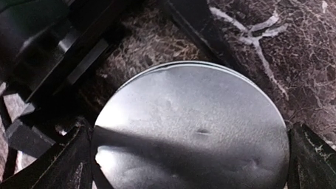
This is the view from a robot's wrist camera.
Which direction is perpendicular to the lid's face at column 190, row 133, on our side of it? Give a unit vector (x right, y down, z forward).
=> (-0.10, 0.08, -0.99)
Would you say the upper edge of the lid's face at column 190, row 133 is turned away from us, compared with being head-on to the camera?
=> no
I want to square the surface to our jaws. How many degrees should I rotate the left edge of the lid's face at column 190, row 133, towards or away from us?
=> turn it towards us by 1 degree
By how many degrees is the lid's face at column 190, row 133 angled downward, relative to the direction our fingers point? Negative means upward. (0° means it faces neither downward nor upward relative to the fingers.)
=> -39
